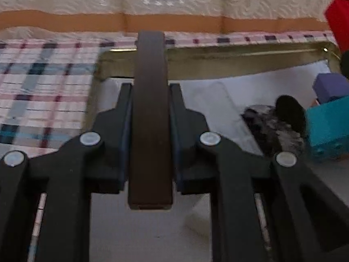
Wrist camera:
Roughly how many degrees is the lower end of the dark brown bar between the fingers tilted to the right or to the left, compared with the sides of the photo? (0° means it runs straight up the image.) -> 0°
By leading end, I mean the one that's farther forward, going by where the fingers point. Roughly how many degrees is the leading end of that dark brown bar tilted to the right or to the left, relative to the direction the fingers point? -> 1° right
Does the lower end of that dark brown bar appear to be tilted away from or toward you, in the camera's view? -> toward
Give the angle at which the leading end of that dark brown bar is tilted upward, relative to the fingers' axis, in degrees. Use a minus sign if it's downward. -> 24
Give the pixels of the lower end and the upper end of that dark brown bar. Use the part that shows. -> (150, 209) and (151, 31)
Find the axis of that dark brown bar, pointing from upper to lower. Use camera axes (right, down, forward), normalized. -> (0.05, 0.89, -0.46)
